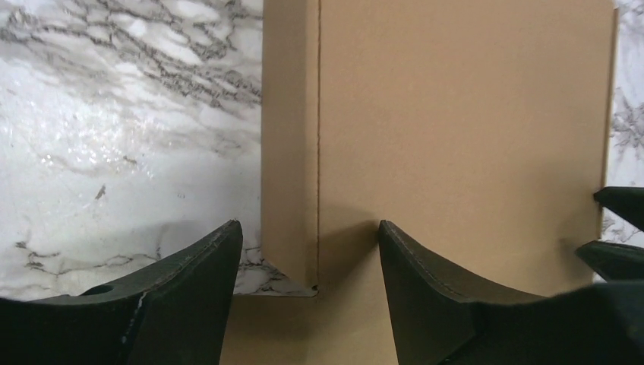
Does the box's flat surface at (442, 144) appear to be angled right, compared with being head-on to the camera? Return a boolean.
true
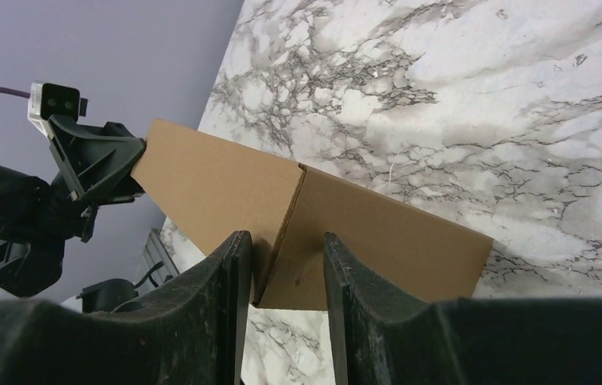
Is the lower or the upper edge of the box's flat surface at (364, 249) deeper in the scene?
the lower edge
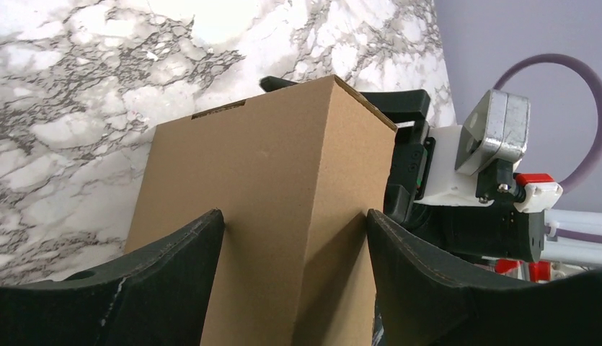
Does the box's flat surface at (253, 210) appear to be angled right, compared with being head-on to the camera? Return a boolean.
false
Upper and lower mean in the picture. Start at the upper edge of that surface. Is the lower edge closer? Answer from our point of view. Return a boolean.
true
